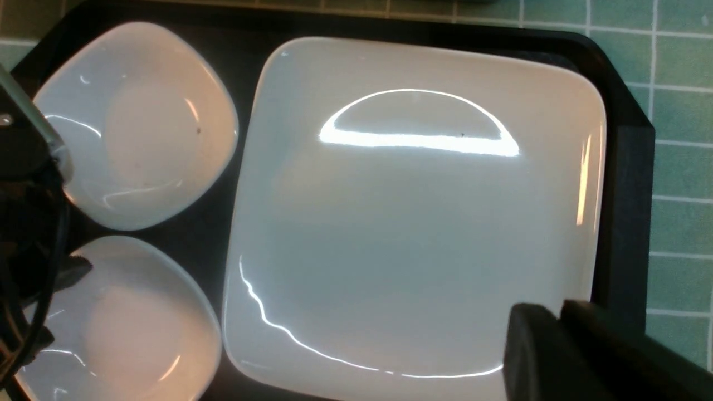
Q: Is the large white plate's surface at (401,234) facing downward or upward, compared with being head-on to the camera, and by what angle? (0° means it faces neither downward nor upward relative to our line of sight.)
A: 0°
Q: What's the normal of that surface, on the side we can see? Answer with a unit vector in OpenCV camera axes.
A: x=-0.03, y=-0.07, z=-1.00
